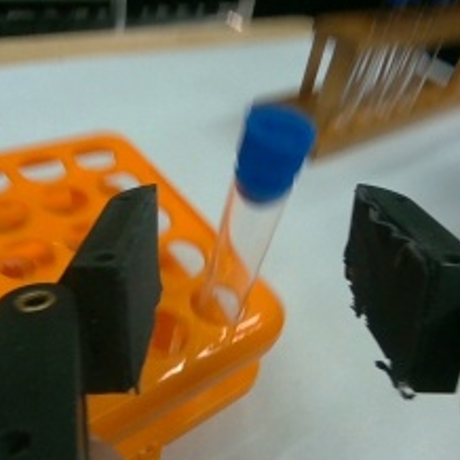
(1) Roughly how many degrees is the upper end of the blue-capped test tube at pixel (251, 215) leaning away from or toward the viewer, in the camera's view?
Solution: 46 degrees toward the viewer.
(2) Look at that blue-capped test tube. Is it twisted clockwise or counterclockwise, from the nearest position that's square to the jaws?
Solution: Clockwise.
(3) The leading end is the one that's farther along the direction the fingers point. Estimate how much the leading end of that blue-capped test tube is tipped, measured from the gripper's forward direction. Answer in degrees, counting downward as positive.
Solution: 64
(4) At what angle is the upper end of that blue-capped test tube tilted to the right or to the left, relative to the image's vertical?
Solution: 18 degrees to the right.
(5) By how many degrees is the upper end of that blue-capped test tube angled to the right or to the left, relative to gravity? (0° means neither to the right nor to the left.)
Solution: 1 degree to the right.
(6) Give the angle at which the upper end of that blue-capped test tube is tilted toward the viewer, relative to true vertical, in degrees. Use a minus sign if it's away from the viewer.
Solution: 4
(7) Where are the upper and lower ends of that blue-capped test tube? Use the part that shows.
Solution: (286, 106) and (215, 323)
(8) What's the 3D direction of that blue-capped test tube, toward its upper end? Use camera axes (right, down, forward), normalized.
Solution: [0.20, -0.68, -0.71]
